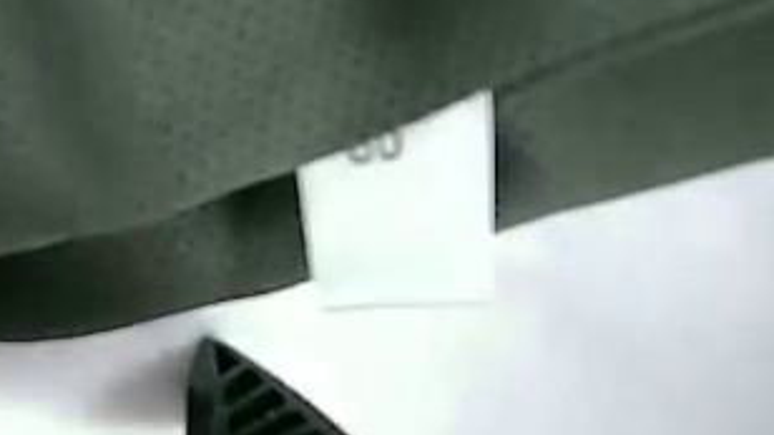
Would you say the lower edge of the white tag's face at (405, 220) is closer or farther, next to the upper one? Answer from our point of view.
Farther
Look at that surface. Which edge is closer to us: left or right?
Left
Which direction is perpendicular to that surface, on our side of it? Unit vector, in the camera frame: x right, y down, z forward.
[0.27, 0.39, -0.88]
